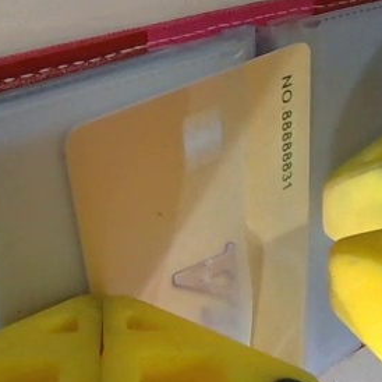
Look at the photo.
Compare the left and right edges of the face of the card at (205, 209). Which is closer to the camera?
The left edge.

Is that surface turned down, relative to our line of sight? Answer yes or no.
Yes.

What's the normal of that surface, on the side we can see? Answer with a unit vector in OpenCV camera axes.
(0.66, 0.33, -0.67)

